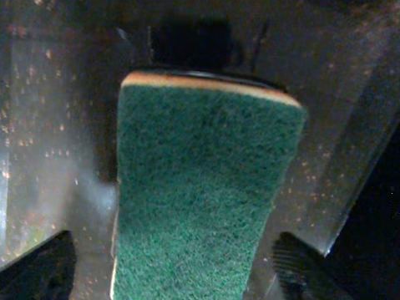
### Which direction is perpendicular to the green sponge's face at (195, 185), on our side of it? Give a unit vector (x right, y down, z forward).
x=0.08, y=0.33, z=-0.94

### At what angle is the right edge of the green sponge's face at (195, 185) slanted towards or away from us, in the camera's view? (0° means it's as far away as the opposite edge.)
away from us by 4 degrees

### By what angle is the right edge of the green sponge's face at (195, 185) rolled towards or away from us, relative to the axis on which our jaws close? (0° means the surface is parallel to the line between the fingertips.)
0 degrees

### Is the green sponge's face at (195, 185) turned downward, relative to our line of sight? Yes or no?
yes

